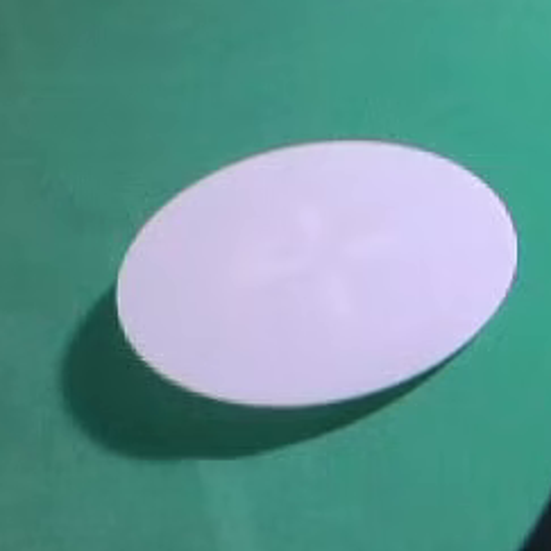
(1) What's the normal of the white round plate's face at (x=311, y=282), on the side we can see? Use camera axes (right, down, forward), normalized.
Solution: [-0.20, -0.74, -0.64]
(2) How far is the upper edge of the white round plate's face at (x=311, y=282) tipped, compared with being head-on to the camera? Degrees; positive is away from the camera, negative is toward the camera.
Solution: 48
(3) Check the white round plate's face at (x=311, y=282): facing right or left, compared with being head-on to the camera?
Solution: Left
